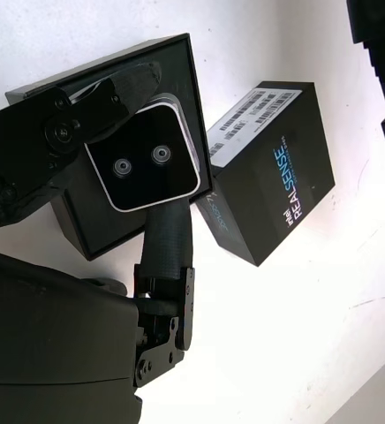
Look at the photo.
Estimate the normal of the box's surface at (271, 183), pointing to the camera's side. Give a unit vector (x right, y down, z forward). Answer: [0.64, 0.31, -0.70]
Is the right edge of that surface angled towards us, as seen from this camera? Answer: No
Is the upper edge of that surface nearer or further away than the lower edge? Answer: Nearer
